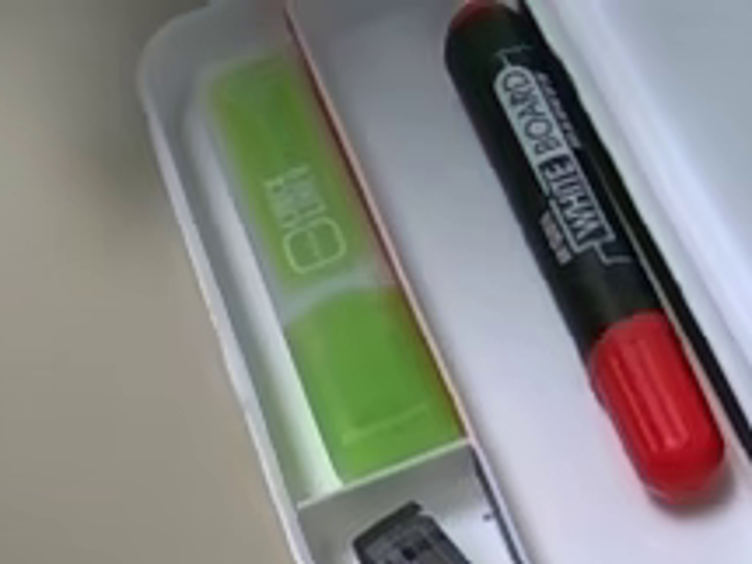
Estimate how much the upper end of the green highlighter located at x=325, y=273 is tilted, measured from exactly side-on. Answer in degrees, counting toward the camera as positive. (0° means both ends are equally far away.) -43
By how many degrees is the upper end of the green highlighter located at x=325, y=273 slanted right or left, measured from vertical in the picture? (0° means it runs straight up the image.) 22° left
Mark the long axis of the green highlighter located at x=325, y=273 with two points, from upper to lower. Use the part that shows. x=240, y=64 and x=403, y=463
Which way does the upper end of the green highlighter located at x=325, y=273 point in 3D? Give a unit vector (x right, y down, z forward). [-0.32, -0.69, 0.65]
